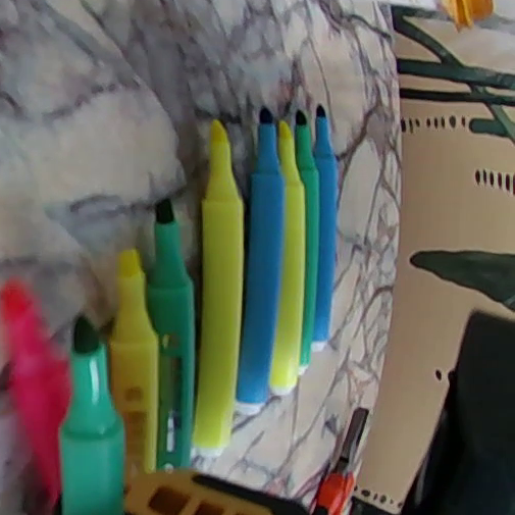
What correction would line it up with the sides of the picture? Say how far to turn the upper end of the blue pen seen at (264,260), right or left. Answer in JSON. {"turn": "left", "degrees": 3}
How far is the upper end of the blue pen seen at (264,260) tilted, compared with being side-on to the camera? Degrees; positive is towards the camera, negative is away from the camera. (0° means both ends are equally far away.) 10
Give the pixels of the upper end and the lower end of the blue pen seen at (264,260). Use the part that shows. (265,108) and (247,410)
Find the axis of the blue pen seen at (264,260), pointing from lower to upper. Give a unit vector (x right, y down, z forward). [0.07, -0.98, -0.16]
